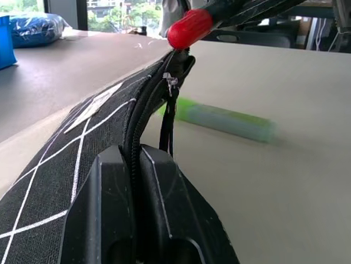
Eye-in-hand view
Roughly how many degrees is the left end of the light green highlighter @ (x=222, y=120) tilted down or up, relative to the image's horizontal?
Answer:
Up by 15 deg
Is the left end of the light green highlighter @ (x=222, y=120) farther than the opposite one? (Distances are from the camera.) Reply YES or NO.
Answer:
YES
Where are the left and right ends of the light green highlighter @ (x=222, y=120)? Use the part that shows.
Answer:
(x=175, y=107) and (x=273, y=133)
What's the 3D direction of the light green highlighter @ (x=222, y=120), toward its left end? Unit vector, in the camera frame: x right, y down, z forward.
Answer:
(-0.90, -0.29, 0.33)
